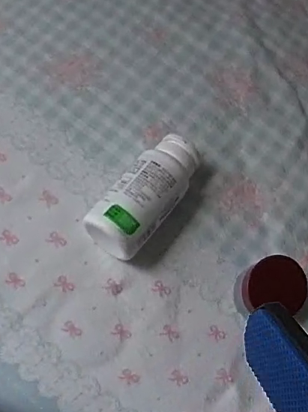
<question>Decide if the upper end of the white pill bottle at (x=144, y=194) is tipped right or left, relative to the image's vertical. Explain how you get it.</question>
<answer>Ends: upper (x=187, y=140); lower (x=101, y=247)
Result: Right</answer>
